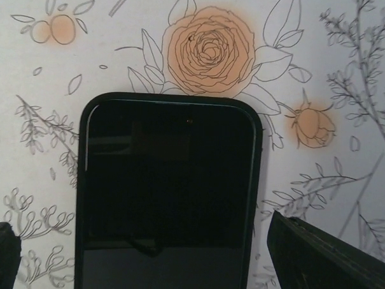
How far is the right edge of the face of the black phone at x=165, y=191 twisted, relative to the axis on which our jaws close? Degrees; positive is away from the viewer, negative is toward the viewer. -1
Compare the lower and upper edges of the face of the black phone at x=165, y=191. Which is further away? The lower edge
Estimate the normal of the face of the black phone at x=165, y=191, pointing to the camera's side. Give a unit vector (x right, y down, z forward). [0.13, 0.16, -0.98]
